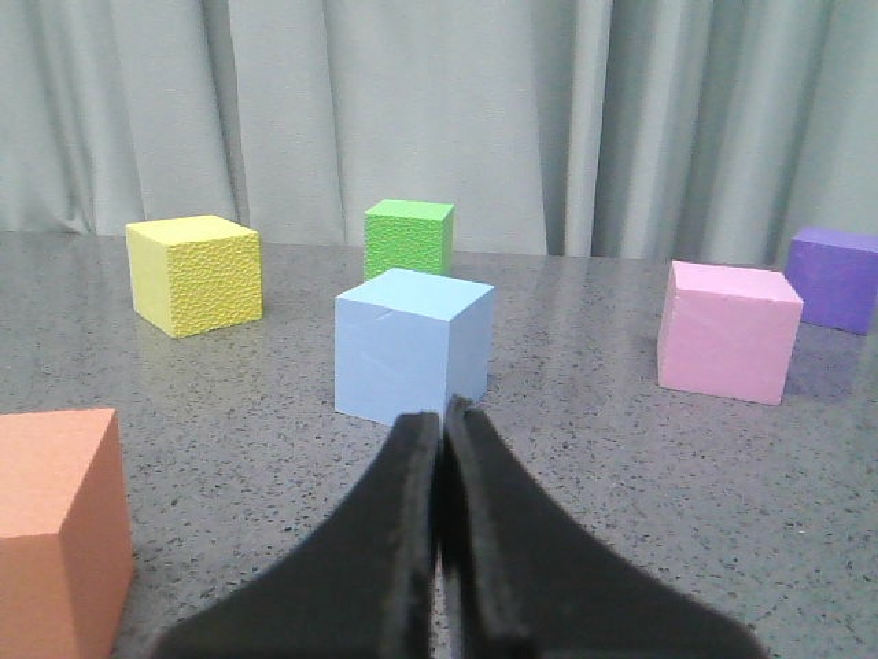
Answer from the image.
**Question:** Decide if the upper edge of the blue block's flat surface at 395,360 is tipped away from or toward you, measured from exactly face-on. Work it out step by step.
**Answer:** Normal (right, down, forward): (-0.40, 0.32, -0.86)
Result: Toward.

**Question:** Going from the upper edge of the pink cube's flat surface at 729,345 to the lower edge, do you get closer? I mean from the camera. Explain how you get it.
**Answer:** Normal (right, down, forward): (-0.30, 0.33, -0.89)
Result: Nope.

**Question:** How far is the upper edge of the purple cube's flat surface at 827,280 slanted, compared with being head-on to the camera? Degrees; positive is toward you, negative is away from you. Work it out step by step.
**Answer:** Normal (right, down, forward): (-0.58, 0.27, -0.76)
Result: 13

